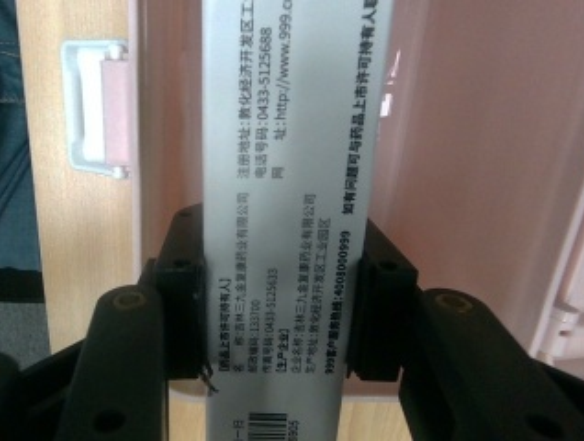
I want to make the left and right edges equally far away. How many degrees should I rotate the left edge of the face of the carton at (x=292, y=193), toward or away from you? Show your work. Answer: Normal (right, down, forward): (0.17, 0.29, -0.94)
Result: Turn it 10° away from me.
